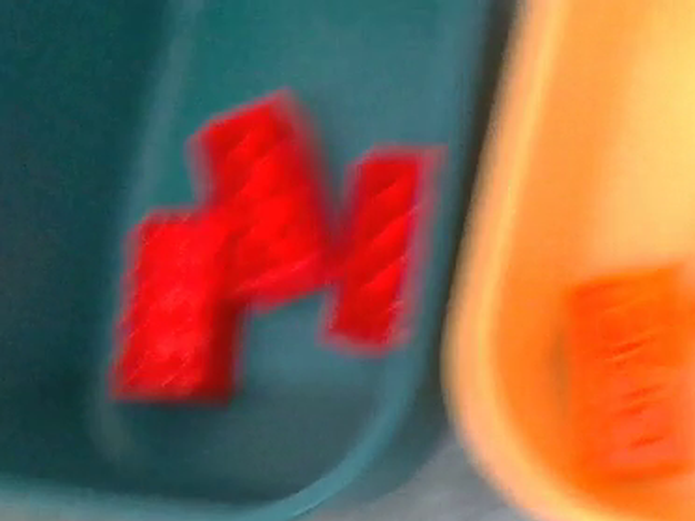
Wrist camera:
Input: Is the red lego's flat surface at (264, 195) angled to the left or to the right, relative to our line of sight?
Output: Left
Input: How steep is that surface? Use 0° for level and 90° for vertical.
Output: 2 deg
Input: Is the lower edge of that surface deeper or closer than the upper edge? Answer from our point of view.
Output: Closer
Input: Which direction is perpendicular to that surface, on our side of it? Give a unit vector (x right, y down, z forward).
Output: [-0.43, -0.33, -0.84]
